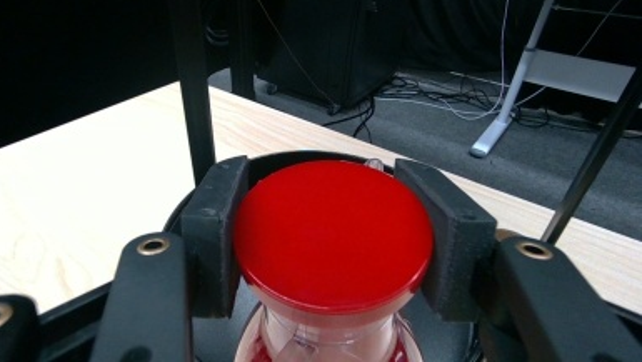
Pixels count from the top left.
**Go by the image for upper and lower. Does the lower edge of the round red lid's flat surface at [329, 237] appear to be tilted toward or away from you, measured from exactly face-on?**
toward

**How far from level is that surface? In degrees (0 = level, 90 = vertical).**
3°

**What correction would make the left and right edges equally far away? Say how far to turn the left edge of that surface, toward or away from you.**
turn it 6° away from me

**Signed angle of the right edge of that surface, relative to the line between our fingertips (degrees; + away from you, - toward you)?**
-1

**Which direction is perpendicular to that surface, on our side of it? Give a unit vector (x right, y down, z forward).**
(0.05, -0.76, -0.65)

